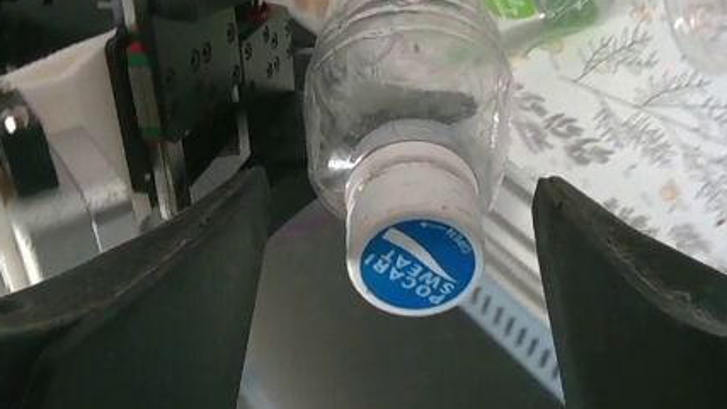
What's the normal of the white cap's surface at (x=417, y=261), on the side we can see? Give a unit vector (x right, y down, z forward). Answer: x=-0.02, y=0.57, z=-0.82
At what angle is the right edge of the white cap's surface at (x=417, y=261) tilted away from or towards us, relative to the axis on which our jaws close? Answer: 2 degrees away from us
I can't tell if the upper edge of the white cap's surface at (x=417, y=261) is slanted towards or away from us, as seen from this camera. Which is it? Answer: Towards us
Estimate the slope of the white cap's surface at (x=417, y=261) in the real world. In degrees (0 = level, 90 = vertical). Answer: 50 degrees
